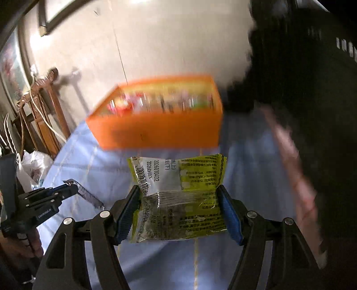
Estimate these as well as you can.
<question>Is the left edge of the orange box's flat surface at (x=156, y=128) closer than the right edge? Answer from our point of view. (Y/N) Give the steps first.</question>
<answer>Normal (right, down, forward): (-0.08, 0.73, -0.67)
Result: N</answer>
